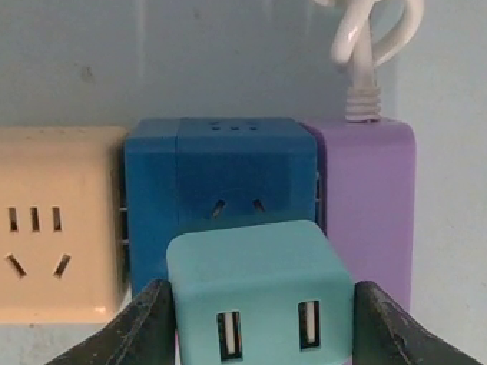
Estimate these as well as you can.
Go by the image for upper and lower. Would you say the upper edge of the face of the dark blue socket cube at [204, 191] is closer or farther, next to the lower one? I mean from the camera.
Closer.

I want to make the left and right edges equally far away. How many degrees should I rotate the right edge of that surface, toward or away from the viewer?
Turn it toward the viewer by 1°.

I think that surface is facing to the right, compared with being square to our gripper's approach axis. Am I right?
Yes.

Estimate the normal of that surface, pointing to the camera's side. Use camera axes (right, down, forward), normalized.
x=0.08, y=0.16, z=-0.98

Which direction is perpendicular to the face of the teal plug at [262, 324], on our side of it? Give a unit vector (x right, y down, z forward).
x=0.08, y=0.16, z=-0.98

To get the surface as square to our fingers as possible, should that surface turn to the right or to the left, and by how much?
Turn it to the left by 9°.

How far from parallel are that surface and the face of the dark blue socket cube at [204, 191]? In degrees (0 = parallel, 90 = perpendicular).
0°.

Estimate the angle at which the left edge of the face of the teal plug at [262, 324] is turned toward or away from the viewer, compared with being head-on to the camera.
Toward the viewer by 7°.

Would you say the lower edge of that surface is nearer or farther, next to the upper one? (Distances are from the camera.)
Farther.

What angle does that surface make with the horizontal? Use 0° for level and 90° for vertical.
2°.

